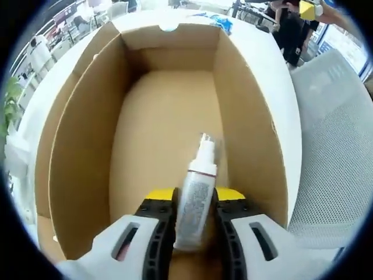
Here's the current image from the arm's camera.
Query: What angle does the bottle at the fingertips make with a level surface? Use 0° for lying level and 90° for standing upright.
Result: 8 degrees
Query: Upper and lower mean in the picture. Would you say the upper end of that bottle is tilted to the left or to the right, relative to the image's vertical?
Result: To the right
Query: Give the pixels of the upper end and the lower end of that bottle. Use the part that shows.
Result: (208,134) and (183,251)
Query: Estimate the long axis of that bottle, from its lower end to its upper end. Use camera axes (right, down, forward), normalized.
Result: (0.23, -0.85, 0.48)
